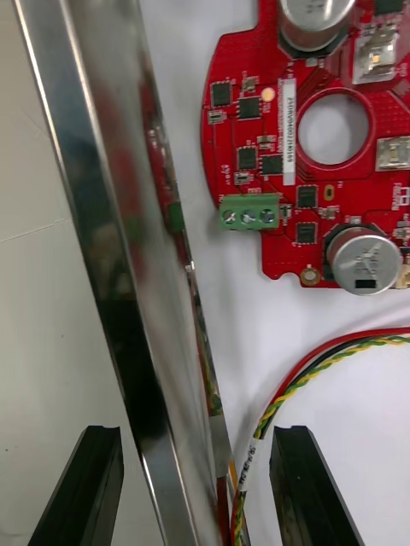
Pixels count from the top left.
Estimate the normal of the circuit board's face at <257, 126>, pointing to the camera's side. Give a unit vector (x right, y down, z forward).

[-0.21, 0.29, -0.93]

